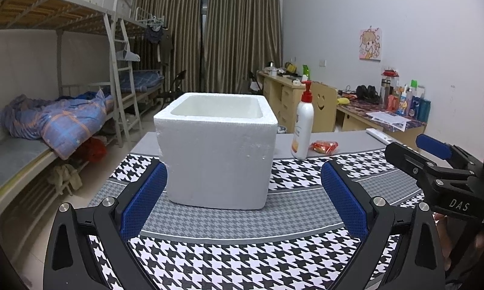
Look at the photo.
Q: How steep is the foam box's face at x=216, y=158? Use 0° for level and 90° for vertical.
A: 90°
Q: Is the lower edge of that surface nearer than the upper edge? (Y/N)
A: N
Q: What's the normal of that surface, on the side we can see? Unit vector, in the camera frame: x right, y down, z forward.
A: x=0.00, y=0.45, z=-0.89
